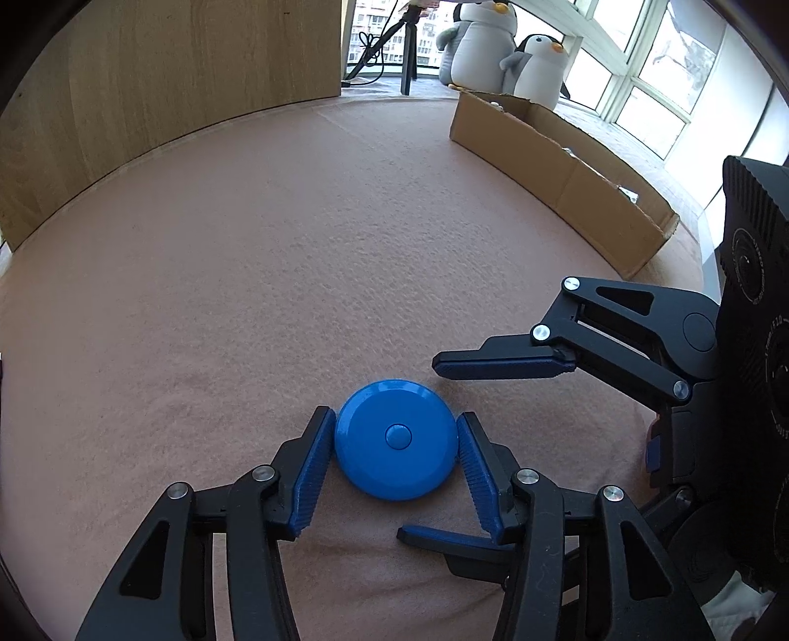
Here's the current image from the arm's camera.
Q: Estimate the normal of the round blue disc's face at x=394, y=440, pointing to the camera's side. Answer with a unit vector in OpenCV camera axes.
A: (0.09, -0.52, -0.85)
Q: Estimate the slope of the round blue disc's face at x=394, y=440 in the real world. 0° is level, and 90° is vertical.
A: 4 deg
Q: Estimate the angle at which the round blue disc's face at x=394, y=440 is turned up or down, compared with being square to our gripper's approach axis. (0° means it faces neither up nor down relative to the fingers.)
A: 44 deg up
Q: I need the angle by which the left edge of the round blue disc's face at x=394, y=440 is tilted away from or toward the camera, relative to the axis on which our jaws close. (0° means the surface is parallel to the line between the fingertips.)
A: 4 deg toward
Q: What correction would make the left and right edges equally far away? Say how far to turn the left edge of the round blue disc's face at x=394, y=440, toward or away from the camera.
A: turn it 5 deg away from the camera
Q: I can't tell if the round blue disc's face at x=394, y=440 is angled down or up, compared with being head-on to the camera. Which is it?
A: up
